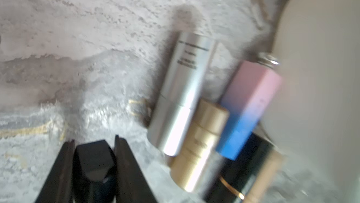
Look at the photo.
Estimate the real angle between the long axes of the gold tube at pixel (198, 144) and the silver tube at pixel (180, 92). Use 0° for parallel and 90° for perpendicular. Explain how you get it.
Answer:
Ends: upper (215, 103); lower (181, 187)
Axis, lower to upper (right, down, forward): [0.38, -0.89, -0.25]
Other ends: upper (199, 35); lower (161, 151)
Other axis, lower to upper: [0.35, -0.91, -0.21]
Result: 3 degrees.
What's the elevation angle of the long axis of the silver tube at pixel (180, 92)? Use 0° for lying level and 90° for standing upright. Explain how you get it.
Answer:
Ends: upper (199, 35); lower (161, 151)
Axis, lower to upper (right, down, forward): [0.35, -0.91, -0.21]
Up: [0.60, 0.45, -0.66]
Result: 3 degrees.
